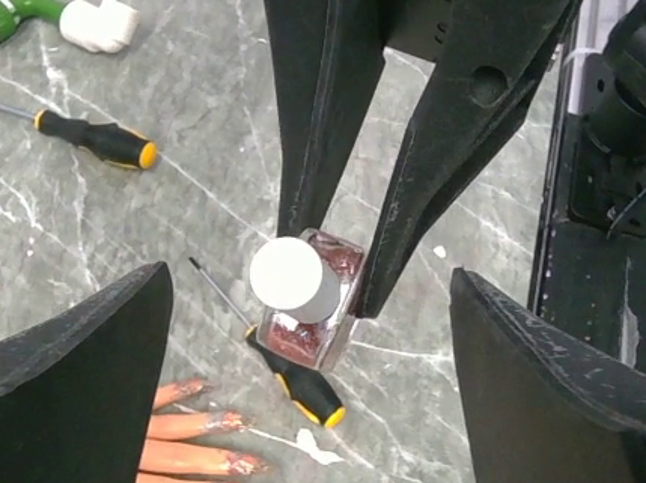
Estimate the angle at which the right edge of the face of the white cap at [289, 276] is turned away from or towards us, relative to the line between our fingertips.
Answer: Towards us by 7 degrees.
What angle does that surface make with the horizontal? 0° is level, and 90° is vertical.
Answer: 22 degrees.
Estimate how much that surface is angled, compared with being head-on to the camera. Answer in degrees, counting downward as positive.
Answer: -8
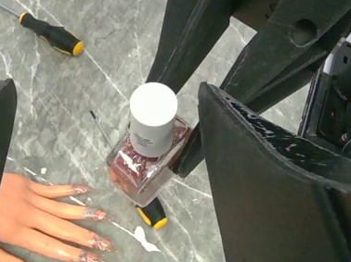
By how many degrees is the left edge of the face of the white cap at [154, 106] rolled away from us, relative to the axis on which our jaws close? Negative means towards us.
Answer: 5
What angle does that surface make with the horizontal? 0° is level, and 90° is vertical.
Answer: 16 degrees.
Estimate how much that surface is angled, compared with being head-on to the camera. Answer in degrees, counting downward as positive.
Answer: -21
